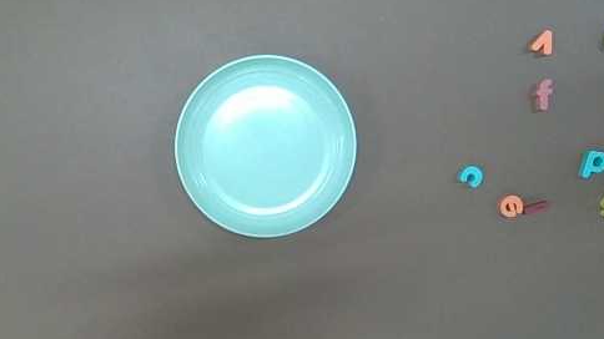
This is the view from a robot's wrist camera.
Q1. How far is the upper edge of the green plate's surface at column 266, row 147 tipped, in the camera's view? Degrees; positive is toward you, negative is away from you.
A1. 1

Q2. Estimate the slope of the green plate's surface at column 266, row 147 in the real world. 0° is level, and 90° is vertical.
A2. 0 degrees

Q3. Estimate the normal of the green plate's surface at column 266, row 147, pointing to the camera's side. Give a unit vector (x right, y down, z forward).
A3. [0.17, 0.06, -0.98]

